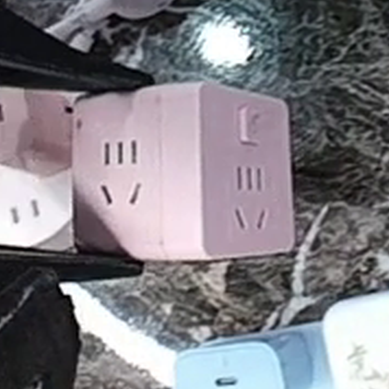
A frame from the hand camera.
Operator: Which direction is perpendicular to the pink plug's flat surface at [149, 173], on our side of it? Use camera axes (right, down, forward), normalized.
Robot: [-0.55, 0.00, -0.84]
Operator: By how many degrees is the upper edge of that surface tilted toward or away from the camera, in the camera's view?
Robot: Away from the camera by 2 deg
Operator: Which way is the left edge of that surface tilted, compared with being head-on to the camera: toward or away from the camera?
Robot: Away from the camera
